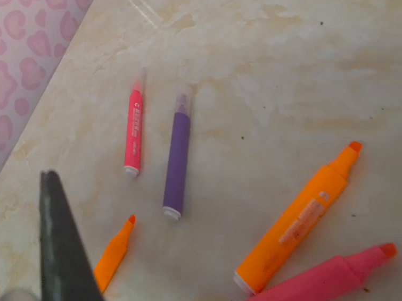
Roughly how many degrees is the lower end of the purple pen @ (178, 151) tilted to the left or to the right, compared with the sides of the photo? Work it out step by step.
Ends: lower (171, 219); upper (185, 89)
Result: 6° left

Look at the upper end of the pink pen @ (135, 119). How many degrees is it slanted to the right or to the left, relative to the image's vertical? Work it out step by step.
Ends: upper (139, 67); lower (130, 175)
Result: 5° right

